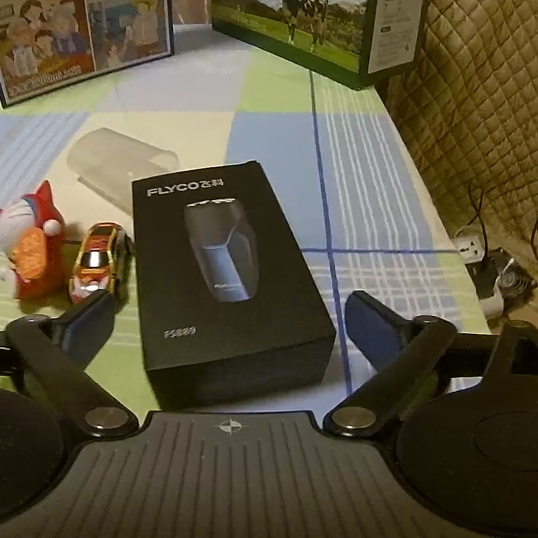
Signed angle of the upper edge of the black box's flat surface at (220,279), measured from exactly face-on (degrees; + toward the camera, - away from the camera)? -39
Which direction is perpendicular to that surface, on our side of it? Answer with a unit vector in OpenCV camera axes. x=0.04, y=-0.65, z=-0.76
